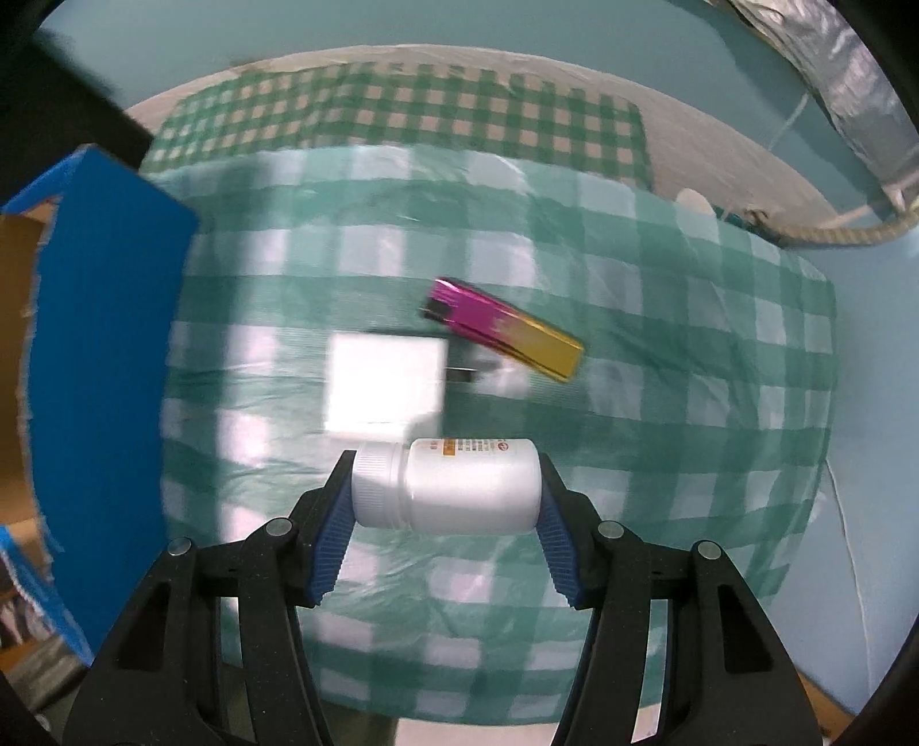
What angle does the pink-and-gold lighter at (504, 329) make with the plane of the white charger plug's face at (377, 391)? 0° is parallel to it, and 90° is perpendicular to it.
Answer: 0°
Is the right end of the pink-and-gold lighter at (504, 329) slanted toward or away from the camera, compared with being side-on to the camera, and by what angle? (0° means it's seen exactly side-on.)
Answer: away from the camera by 3°
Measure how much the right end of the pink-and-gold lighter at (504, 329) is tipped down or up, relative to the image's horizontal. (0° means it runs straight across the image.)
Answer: down by 26°
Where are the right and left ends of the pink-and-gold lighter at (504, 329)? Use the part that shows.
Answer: (579, 367) and (428, 293)
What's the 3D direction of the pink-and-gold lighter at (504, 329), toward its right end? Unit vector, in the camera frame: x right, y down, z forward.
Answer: [0.90, 0.43, -0.01]
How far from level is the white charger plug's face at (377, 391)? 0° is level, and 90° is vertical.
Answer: 1°
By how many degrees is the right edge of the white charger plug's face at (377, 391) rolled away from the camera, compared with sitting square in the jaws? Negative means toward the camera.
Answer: -2
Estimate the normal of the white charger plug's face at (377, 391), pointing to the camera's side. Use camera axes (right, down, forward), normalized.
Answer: [0.01, -0.03, -1.00]
